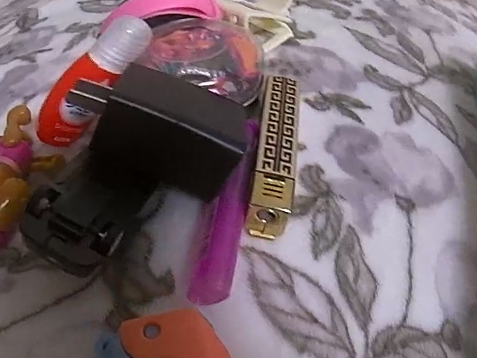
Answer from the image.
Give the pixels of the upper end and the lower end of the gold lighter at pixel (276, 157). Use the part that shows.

(284, 76) and (266, 238)

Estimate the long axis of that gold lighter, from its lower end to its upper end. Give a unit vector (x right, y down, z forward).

x=0.15, y=-0.78, z=0.60

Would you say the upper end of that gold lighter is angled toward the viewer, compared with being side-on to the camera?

No.

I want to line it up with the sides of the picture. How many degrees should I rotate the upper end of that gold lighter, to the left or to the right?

Turn it left by 6 degrees.

